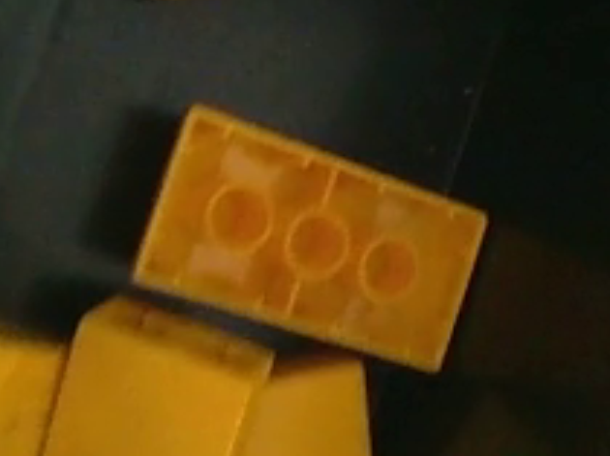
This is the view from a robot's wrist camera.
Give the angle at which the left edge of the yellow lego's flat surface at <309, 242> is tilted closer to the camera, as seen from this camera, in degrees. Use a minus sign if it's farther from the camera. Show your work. Normal (right, down, forward): x=0.35, y=0.09, z=-0.93
Result: 21
